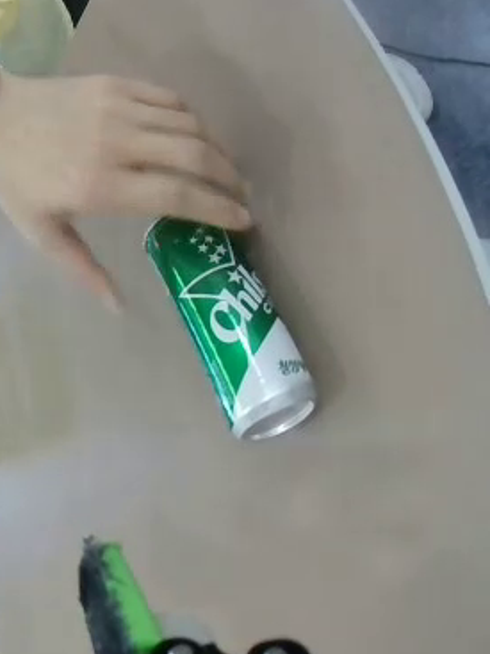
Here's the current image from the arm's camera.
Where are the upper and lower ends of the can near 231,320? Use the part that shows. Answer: 172,212 and 284,432
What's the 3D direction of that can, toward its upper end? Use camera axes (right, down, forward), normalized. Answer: x=-0.43, y=-0.82, z=0.37
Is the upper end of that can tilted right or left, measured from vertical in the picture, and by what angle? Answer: Left by 27 degrees.
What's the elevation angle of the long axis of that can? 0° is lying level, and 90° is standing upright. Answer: 2 degrees.
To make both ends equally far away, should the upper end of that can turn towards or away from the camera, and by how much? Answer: Turn it towards the camera by 23 degrees.
